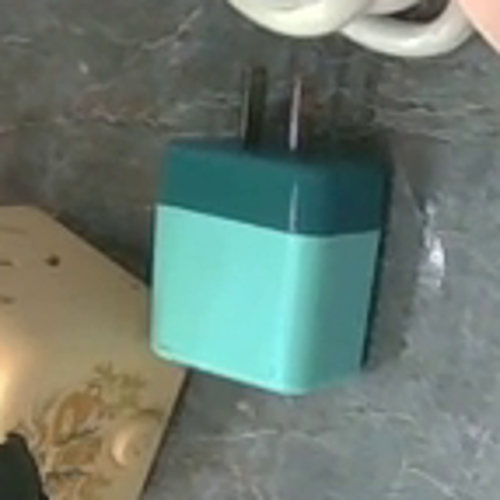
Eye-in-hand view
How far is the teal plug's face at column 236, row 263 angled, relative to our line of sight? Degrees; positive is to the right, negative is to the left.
-39
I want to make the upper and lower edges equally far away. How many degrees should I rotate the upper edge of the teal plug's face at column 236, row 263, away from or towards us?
turn it away from us by 7 degrees
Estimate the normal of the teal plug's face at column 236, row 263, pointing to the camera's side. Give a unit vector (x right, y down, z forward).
[-0.62, 0.08, -0.78]
